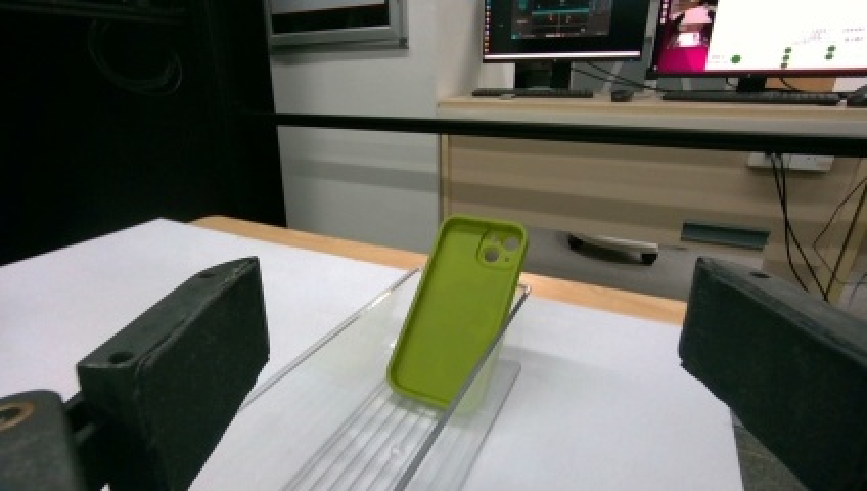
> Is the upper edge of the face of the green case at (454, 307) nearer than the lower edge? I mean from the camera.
No.
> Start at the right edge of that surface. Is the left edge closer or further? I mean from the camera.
Further.
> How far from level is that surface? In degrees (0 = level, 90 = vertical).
42°.
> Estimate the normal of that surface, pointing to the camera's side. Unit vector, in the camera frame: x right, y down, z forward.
(-0.27, -0.47, -0.84)
